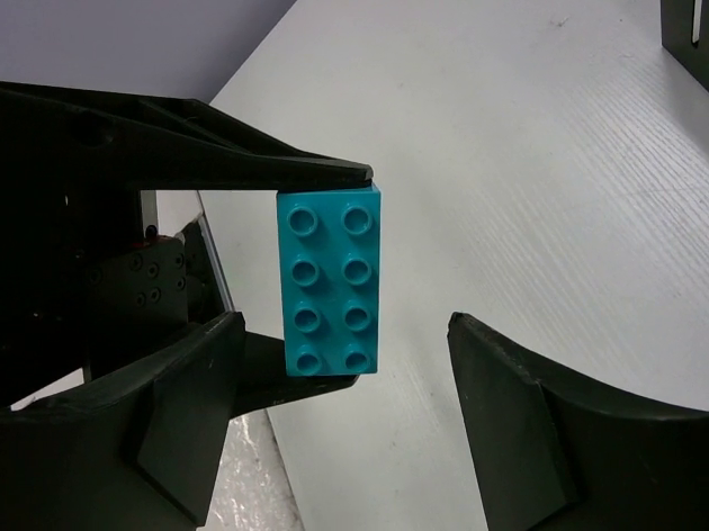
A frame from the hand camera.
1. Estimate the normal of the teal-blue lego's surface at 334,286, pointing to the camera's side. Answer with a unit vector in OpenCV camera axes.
[0.05, 0.31, -0.95]
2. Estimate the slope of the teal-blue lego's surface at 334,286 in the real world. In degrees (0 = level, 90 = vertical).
47°
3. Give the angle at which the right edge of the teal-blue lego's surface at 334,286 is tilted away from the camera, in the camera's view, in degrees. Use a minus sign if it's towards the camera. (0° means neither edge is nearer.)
0
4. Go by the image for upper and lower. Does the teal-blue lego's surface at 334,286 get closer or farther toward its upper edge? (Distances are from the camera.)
Closer
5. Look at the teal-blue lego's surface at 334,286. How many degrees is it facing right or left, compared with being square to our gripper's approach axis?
3° right
